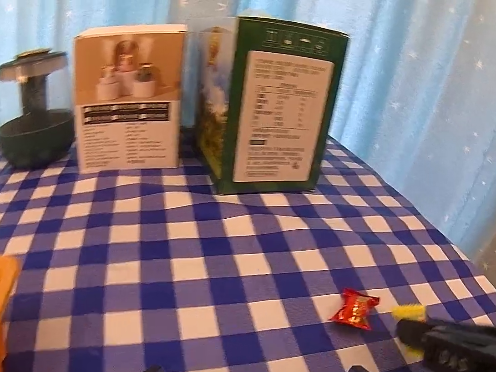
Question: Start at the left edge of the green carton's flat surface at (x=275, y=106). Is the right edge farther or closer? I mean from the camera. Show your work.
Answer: Normal (right, down, forward): [0.29, 0.47, -0.83]
Result: farther

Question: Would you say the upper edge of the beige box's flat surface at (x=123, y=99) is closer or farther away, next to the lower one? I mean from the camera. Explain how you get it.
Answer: Normal (right, down, forward): [0.16, 0.45, -0.88]
Result: closer

